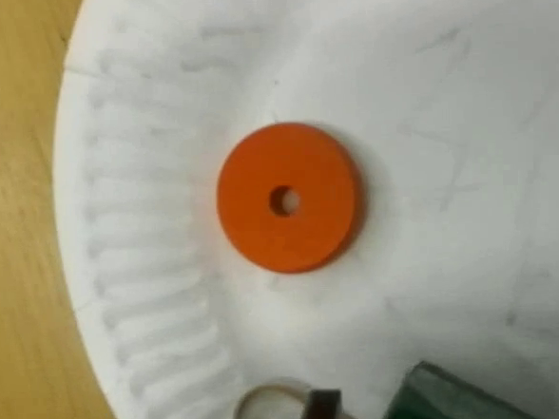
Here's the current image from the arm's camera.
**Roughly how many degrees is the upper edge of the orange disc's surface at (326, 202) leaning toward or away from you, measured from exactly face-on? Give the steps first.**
Normal (right, down, forward): [-0.33, -0.01, -0.94]
Result: Away from me by 1 deg

